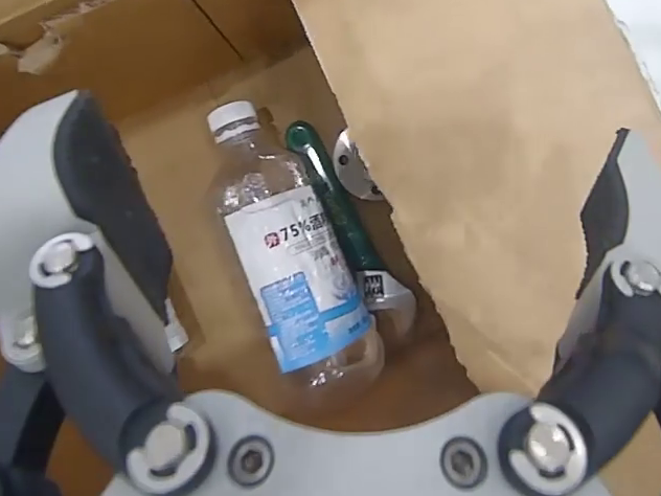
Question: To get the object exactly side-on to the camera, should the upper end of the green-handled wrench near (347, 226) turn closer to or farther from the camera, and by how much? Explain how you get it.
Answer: Ends: upper (295, 121); lower (404, 338)
Axis, lower to upper (right, down, forward): (-0.46, -0.89, -0.04)
Result: Turn it 1° farther from the camera.

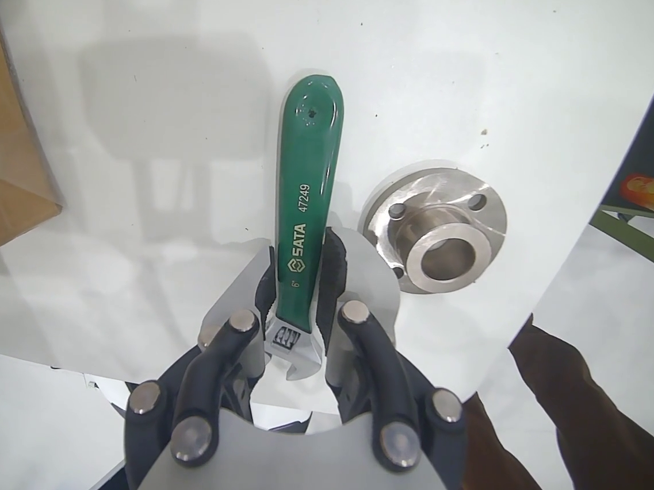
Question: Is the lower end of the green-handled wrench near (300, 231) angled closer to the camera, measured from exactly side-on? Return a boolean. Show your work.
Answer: Ends: lower (286, 379); upper (312, 74)
Axis, upper to lower (right, down, forward): (-0.12, 0.90, 0.42)
Result: False

